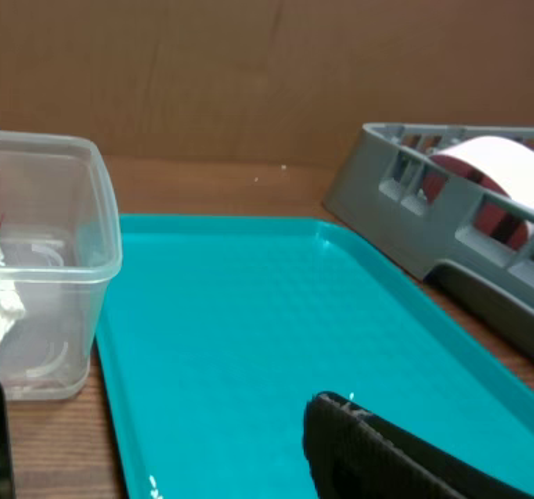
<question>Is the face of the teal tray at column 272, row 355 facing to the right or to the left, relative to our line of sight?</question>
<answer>right</answer>
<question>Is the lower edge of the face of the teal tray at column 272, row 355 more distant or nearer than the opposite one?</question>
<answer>nearer</answer>
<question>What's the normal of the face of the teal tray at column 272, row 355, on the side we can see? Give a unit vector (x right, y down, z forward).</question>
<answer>[0.30, -0.82, -0.49]</answer>
